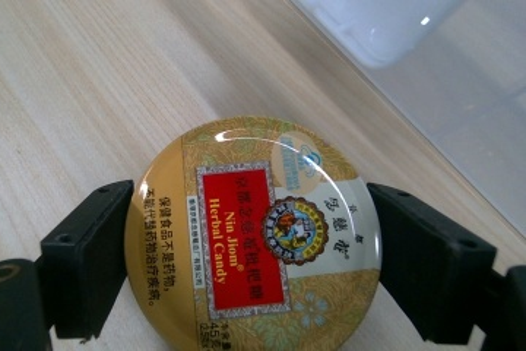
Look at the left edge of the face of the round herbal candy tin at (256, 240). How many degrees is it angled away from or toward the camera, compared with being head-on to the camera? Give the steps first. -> Normal (right, down, forward): x=0.15, y=-0.20, z=-0.97
Result: toward by 7 degrees
